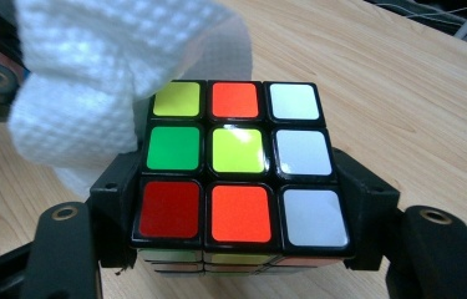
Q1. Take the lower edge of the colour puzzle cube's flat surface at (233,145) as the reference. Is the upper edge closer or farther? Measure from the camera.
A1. Farther

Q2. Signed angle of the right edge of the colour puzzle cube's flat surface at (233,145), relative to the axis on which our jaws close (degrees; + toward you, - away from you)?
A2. 1

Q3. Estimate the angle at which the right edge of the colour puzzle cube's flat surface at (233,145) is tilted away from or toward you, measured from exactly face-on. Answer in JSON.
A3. {"direction": "away", "degrees": 6}

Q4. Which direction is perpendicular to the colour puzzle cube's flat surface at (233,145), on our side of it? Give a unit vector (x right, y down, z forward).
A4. x=0.10, y=-0.47, z=-0.88

